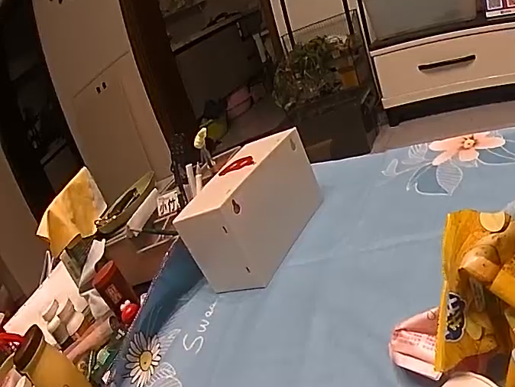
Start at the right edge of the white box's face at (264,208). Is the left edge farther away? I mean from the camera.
No.

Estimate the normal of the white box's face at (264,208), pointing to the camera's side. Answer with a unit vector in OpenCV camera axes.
x=0.72, y=-0.15, z=-0.68

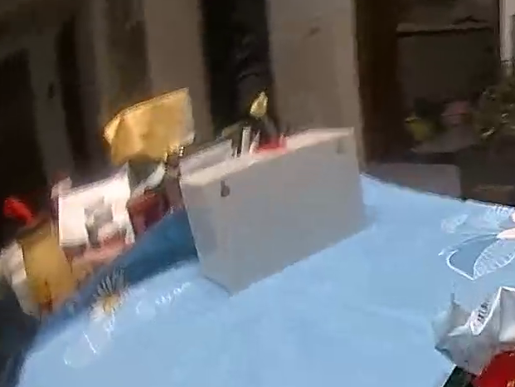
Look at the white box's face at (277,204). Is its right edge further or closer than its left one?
Further.

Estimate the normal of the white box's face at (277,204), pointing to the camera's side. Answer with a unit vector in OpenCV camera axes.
x=0.39, y=0.08, z=-0.92

